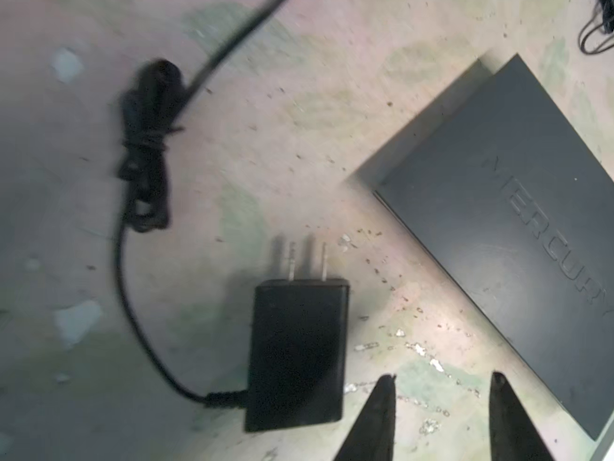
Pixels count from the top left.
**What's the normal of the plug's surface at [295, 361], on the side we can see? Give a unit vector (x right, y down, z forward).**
(-0.08, -0.02, -1.00)

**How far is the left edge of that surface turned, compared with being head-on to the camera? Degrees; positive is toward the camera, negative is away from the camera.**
-5

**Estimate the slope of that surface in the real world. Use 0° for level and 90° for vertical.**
1 deg

